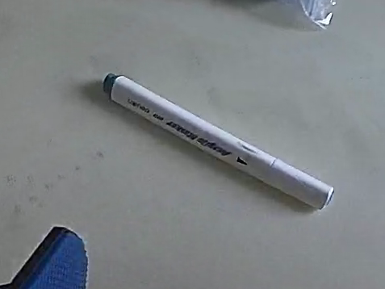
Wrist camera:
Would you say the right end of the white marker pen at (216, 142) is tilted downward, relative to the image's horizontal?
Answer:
Yes
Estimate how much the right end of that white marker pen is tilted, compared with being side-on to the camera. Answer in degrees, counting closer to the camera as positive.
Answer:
10
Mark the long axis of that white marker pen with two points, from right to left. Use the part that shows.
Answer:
(330, 203) and (104, 79)
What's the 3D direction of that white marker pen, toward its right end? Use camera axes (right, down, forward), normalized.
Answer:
[0.86, 0.47, -0.20]
